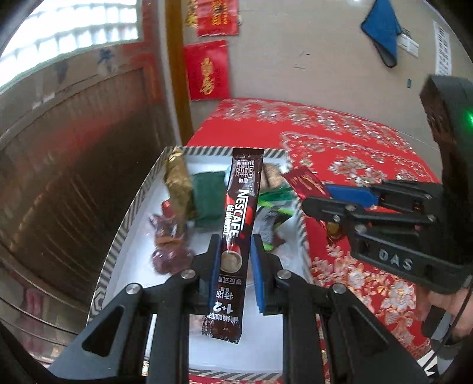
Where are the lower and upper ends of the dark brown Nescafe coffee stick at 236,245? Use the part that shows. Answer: 222,341 and 248,146
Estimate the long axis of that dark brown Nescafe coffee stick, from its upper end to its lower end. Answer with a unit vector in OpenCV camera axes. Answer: (-0.12, 0.86, -0.49)
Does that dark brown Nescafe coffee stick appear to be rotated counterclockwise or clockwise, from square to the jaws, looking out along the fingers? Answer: clockwise
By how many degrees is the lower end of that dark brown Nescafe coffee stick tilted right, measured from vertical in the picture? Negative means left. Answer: -7
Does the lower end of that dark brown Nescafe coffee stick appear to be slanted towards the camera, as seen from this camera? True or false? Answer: true
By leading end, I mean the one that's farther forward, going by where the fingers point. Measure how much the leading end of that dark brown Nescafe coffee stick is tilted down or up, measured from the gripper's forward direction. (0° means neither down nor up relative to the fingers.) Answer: 46° up
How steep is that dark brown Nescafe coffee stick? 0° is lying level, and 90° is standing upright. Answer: 16°
